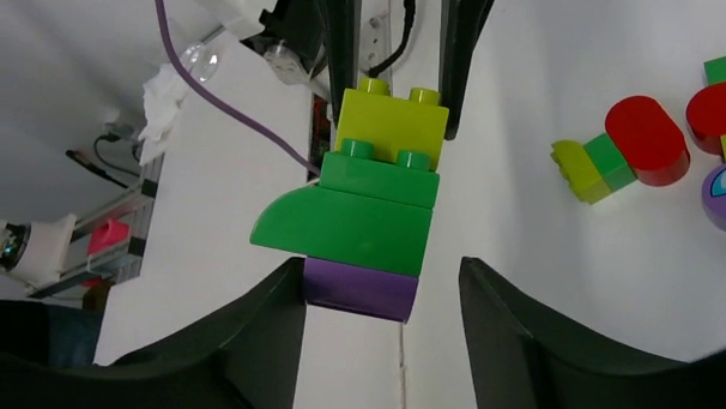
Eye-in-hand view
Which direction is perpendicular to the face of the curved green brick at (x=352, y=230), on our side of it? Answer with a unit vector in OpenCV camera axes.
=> x=-0.10, y=0.11, z=-0.99
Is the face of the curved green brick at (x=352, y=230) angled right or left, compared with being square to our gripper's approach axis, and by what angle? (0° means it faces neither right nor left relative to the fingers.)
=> Left by 4 degrees.
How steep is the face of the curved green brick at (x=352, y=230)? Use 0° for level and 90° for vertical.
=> 44 degrees.
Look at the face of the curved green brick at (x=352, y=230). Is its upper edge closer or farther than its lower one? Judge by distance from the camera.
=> Closer.
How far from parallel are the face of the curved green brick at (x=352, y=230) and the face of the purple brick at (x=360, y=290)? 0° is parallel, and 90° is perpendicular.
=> 20 degrees.
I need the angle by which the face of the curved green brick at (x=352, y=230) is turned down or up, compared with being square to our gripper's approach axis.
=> Up by 43 degrees.
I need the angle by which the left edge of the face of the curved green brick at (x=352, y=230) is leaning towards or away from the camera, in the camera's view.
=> Away from the camera by 7 degrees.
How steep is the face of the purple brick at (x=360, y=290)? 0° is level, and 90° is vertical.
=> 54 degrees.
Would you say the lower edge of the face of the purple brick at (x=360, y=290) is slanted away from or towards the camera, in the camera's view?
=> Away from the camera.
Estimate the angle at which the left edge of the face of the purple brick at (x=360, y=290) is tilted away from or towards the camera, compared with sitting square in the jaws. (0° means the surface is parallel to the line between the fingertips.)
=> Away from the camera by 7 degrees.
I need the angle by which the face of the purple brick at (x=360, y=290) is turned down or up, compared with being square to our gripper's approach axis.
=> Up by 24 degrees.
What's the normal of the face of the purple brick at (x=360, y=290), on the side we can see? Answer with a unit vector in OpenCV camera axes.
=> x=-0.16, y=0.43, z=-0.89
